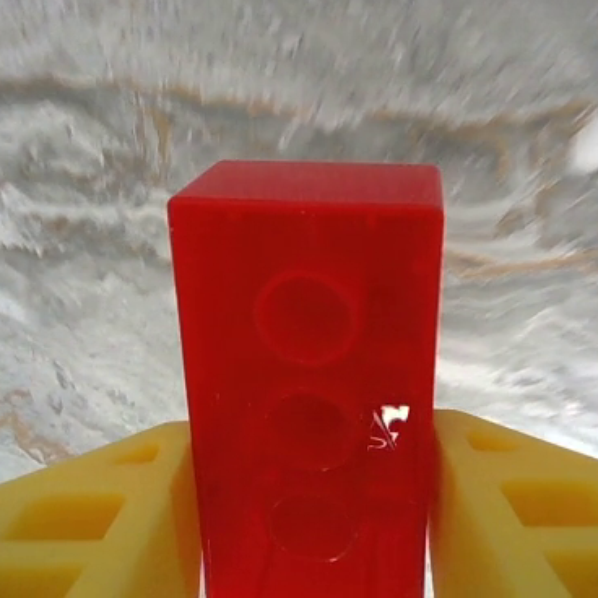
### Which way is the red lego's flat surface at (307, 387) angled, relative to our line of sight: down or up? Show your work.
Normal (right, down, forward): x=-0.16, y=0.37, z=-0.91
Result: down

